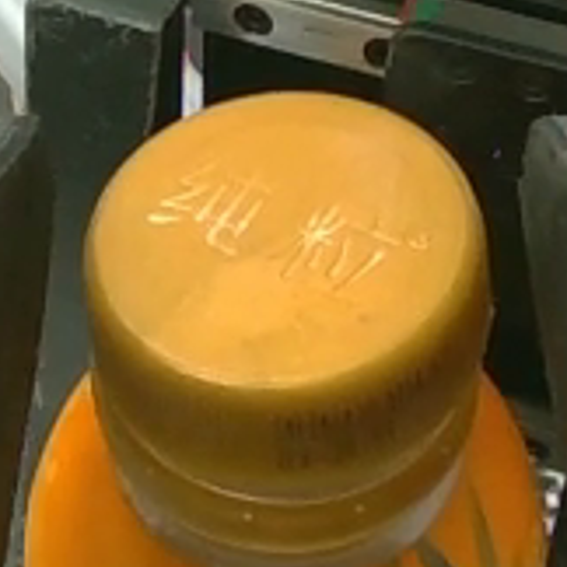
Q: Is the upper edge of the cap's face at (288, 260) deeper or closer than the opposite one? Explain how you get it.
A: Normal (right, down, forward): x=-0.05, y=-0.57, z=-0.82
Result: Deeper
